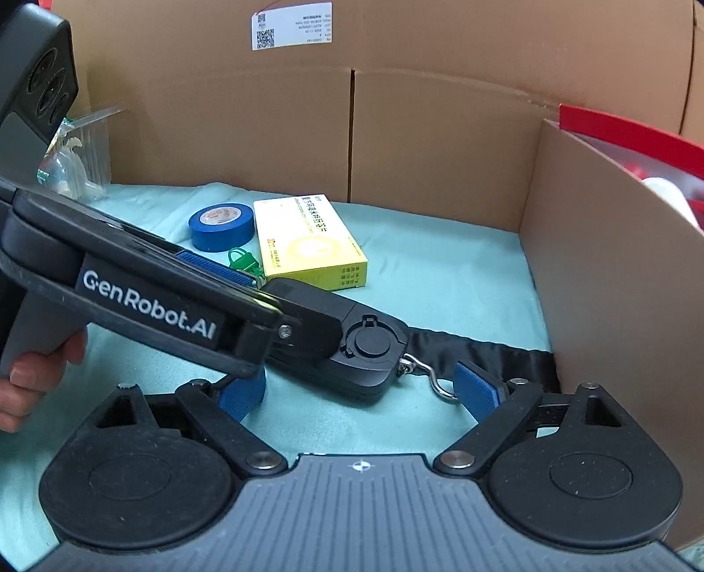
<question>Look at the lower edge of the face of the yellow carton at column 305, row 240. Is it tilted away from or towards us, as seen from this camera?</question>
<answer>Towards us.</answer>
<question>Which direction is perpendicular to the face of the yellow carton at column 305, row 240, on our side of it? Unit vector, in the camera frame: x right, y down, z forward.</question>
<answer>x=0.05, y=-0.79, z=-0.61</answer>
